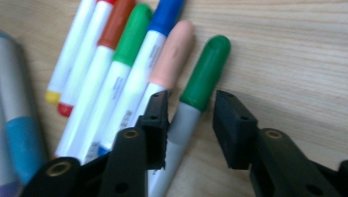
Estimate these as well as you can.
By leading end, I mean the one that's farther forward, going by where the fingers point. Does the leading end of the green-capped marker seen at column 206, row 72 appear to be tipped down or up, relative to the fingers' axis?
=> Up.
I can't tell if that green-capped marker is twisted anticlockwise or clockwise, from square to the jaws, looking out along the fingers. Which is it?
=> Clockwise.
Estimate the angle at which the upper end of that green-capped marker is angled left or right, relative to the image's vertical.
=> Right by 24°.
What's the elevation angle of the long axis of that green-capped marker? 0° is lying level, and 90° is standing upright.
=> 0°.
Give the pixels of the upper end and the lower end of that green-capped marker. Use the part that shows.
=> column 223, row 35 and column 191, row 106
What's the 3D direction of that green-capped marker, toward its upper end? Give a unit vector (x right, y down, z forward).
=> [0.42, -0.90, 0.07]
